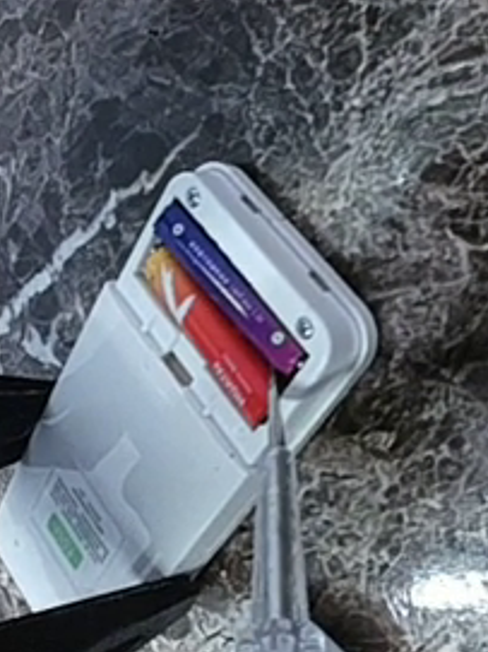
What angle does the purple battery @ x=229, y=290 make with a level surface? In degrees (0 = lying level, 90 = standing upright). 2°
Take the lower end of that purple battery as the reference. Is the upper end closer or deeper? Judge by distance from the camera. deeper
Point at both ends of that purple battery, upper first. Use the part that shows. x=161, y=212 and x=297, y=369
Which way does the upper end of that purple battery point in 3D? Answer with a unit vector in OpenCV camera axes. (-0.59, -0.69, 0.41)
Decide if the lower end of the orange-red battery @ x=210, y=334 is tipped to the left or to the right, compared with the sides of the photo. right
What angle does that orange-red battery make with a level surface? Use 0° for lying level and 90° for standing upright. 2°
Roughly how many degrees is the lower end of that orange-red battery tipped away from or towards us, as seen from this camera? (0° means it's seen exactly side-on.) towards by 25°
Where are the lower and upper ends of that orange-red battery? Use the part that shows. x=272, y=414 and x=148, y=254
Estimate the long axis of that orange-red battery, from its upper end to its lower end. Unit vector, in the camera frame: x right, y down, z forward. (0.58, 0.71, -0.40)
